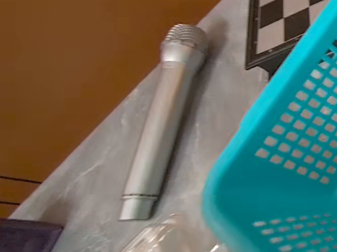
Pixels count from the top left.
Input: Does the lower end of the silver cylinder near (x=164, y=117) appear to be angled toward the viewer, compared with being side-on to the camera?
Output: yes
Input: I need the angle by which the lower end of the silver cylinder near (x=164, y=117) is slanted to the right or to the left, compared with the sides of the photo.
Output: 16 degrees left
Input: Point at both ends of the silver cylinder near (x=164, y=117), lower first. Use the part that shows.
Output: (x=134, y=220) and (x=190, y=24)
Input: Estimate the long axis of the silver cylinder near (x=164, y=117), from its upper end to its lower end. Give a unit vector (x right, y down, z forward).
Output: [-0.19, 0.96, -0.22]
